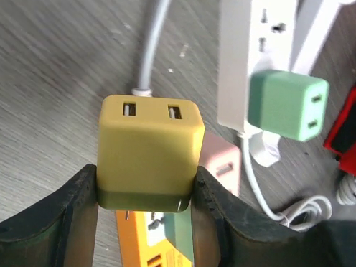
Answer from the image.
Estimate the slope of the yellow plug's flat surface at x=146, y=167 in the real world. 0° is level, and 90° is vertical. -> 33 degrees
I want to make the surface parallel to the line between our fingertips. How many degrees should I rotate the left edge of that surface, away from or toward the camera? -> 0 degrees
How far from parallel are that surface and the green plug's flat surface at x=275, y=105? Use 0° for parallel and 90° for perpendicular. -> 57 degrees
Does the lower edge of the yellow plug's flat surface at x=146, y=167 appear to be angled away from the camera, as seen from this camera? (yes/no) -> yes
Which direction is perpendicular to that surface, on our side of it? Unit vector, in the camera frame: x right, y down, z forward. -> x=0.09, y=0.50, z=-0.86
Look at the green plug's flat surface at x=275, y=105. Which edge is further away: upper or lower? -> lower
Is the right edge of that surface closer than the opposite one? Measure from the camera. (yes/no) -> yes
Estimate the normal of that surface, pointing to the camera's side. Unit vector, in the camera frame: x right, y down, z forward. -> x=-0.79, y=0.24, z=-0.57
